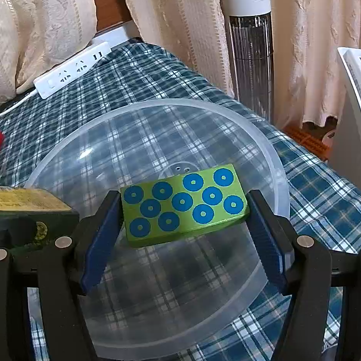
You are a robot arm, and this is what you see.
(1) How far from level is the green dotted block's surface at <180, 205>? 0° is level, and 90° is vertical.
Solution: 16°
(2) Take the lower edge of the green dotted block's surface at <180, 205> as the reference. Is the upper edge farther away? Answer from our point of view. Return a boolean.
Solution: true
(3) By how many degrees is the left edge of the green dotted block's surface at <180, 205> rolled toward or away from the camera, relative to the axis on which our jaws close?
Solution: away by 1°
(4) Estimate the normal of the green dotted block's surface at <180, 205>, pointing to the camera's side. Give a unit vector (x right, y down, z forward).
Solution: x=-0.04, y=-0.45, z=-0.89
